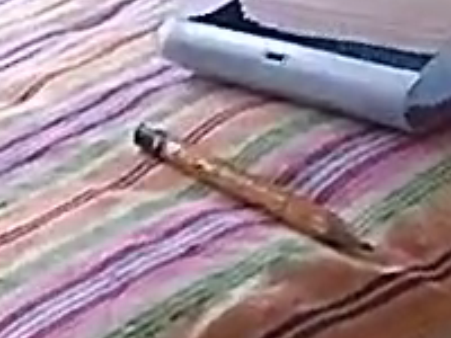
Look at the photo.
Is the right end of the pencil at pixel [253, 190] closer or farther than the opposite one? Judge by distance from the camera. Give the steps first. Ends: right [372, 247]; left [133, 135]
Axis, left to right (right, down, forward): x=0.55, y=0.24, z=-0.80
Result: Closer.
